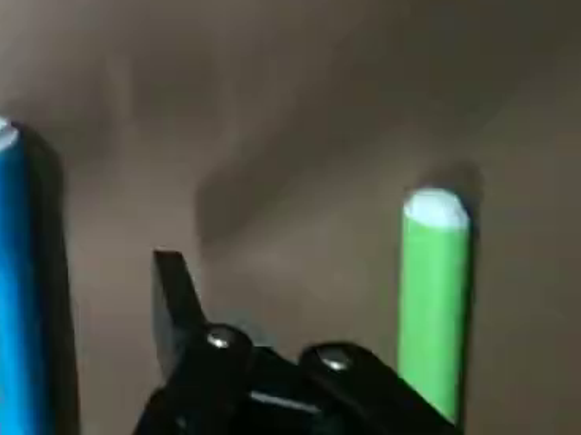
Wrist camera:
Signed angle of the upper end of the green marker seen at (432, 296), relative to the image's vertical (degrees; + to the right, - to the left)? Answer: 2
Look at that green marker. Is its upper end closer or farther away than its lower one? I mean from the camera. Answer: closer
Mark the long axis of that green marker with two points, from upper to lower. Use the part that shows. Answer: (437, 189) and (428, 414)
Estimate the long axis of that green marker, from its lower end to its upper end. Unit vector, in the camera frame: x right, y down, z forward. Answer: (0.00, -0.85, -0.53)
